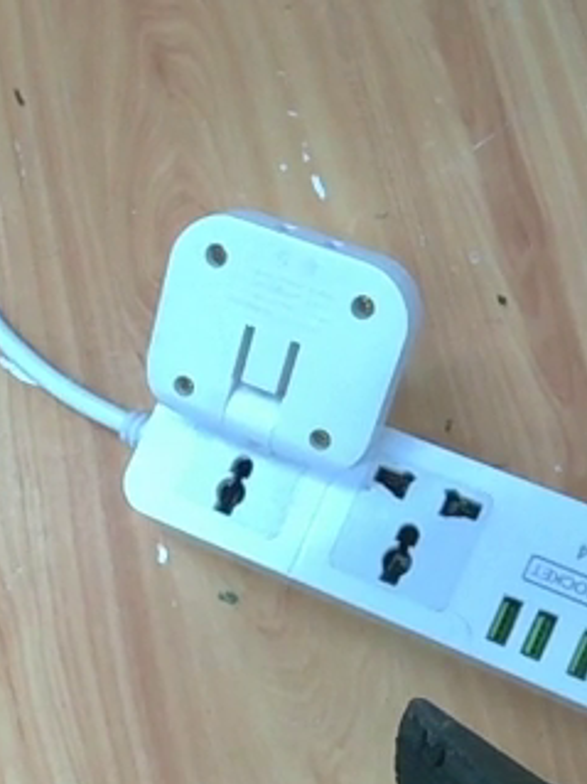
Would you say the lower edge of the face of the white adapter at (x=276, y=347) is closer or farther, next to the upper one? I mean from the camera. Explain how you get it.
Normal (right, down, forward): x=-0.32, y=0.25, z=-0.91
Result: farther
